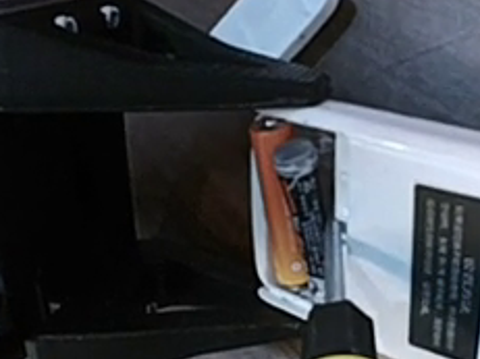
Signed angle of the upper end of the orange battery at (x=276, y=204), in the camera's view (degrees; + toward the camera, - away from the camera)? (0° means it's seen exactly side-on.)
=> 18
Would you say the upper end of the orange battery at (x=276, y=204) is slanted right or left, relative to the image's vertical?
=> Left.
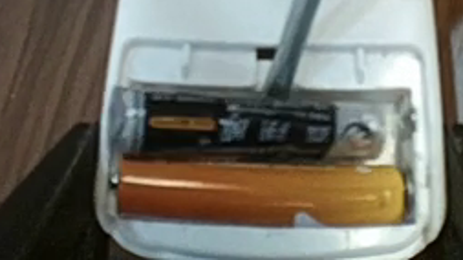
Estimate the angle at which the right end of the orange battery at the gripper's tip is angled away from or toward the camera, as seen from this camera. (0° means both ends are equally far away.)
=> 3° away from the camera.
